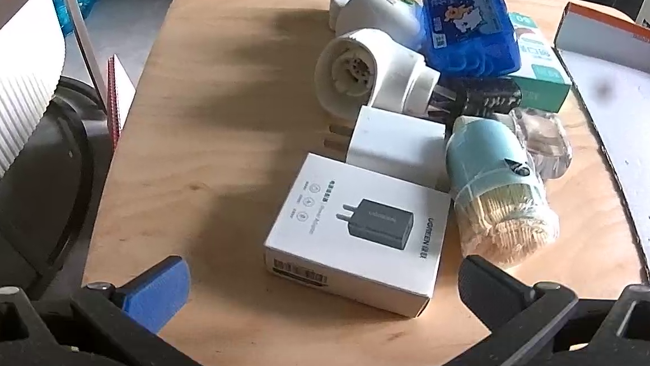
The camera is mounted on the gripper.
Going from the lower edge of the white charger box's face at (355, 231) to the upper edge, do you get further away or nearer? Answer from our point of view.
Further away.
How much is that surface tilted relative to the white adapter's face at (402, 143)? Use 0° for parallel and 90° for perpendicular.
3 degrees.
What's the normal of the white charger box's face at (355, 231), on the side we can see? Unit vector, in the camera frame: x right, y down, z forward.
x=0.03, y=-0.61, z=-0.79
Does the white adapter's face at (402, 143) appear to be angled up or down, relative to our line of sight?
Up.
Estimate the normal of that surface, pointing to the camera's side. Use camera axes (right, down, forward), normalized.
x=0.03, y=-0.57, z=-0.82
